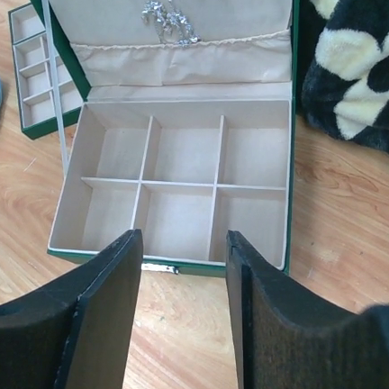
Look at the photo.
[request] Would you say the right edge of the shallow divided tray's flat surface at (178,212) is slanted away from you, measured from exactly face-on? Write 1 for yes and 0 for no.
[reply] 0
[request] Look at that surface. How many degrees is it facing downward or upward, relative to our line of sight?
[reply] up by 17 degrees
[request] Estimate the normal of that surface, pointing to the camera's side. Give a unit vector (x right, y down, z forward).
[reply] [-0.20, -0.32, -0.93]
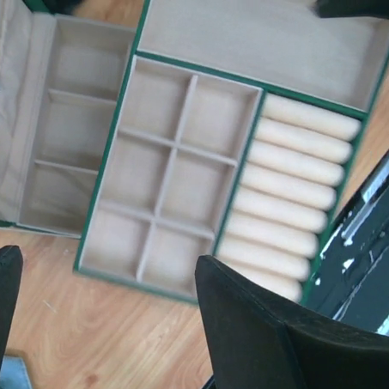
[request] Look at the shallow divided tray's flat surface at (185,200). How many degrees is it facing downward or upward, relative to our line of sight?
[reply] down by 2 degrees
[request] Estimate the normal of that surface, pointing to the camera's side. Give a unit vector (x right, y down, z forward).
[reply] [0.13, 0.01, -0.99]
